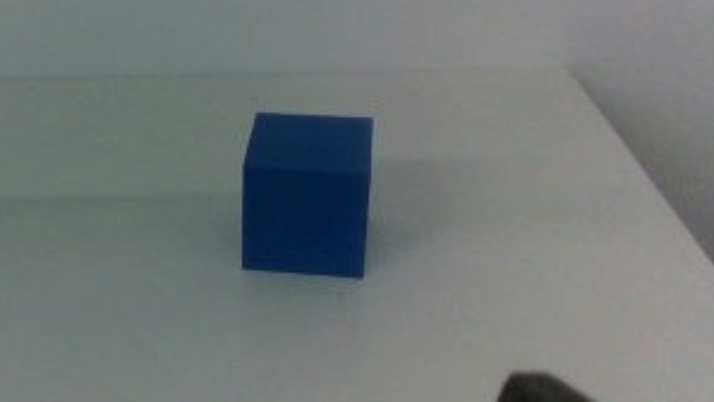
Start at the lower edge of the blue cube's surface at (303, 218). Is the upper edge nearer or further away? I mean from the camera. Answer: nearer
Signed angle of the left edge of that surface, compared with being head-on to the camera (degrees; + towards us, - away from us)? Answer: -3
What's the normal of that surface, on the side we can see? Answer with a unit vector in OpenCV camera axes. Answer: x=-0.01, y=0.56, z=-0.83
